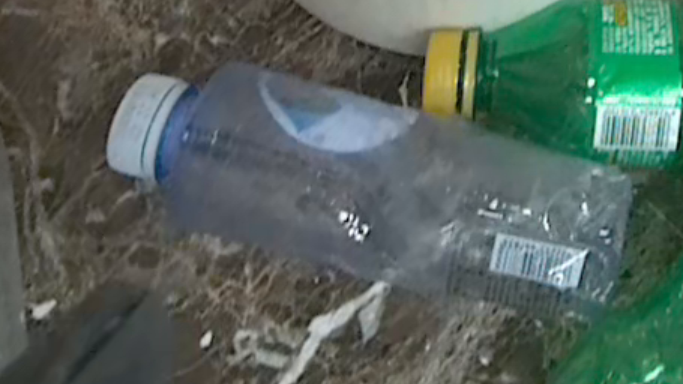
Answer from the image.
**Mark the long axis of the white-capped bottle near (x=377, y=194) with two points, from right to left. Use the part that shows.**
(x=621, y=263) and (x=114, y=119)

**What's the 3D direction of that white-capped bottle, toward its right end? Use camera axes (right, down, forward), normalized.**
(0.94, 0.29, -0.16)

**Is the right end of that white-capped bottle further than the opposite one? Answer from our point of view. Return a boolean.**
False

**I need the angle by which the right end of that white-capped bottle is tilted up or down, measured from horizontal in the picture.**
16 degrees down

